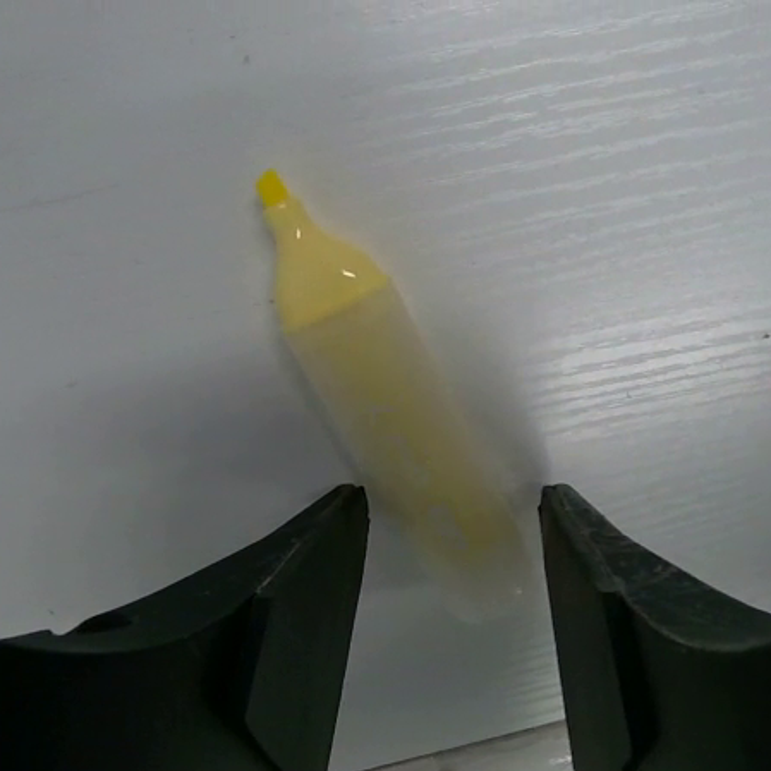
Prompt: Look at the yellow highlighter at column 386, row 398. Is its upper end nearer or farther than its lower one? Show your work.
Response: Ends: upper column 260, row 175; lower column 505, row 607
Axis, lower to upper (right, down, forward): x=-0.47, y=-0.84, z=-0.27
Result: nearer

